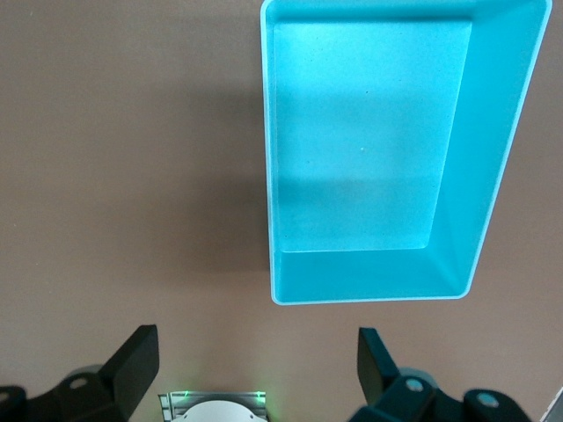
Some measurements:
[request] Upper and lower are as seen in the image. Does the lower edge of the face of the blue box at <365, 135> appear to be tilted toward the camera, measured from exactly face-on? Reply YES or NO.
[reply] NO
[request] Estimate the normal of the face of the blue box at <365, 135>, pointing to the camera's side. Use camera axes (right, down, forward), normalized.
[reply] [0.03, 0.44, -0.90]
